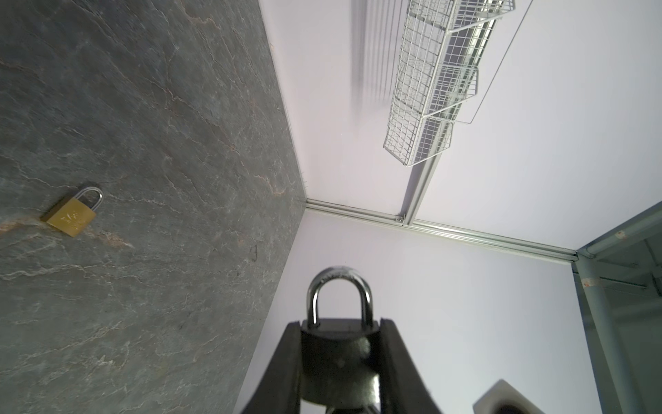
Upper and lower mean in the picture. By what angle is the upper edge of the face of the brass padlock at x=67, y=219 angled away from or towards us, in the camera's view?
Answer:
Towards us by 12 deg.
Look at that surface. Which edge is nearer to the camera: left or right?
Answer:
The left edge.
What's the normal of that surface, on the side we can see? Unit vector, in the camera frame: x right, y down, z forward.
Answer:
x=0.95, y=0.16, z=-0.25
